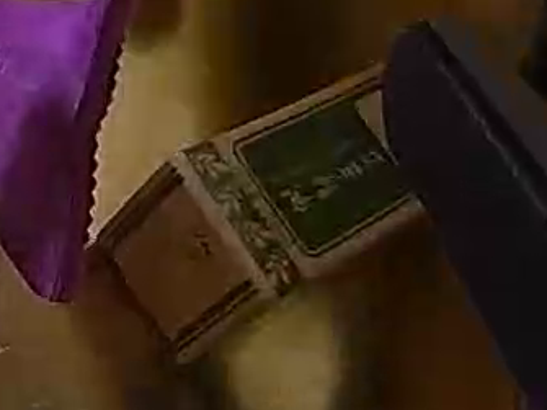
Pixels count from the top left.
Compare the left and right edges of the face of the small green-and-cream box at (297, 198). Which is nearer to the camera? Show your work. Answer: Normal (right, down, forward): x=0.47, y=-0.42, z=-0.78
Result: left
